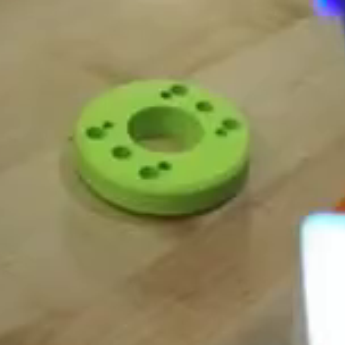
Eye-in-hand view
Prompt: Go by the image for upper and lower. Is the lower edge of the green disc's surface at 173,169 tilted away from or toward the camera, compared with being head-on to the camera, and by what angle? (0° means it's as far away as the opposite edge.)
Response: 48° toward the camera

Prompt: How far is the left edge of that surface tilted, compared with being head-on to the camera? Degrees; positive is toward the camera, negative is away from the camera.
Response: 6

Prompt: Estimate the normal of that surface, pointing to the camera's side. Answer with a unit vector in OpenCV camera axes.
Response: (0.06, -0.74, -0.67)

